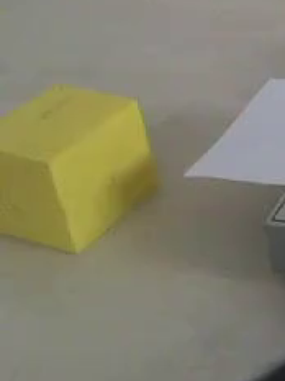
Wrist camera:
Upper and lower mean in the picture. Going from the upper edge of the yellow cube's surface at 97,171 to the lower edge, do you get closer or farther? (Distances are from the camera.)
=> farther
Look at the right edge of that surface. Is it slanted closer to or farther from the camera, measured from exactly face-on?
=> farther
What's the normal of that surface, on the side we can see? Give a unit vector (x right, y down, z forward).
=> (0.73, 0.23, -0.64)
